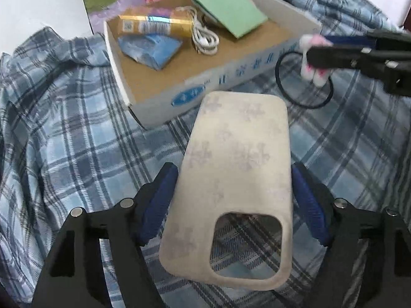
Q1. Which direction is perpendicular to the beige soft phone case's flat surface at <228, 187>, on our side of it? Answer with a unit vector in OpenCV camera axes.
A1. x=-0.12, y=-0.53, z=-0.84

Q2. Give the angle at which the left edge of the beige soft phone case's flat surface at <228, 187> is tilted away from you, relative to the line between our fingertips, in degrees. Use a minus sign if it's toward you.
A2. 1

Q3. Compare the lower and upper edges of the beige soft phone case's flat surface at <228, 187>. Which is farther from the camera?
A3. Upper.

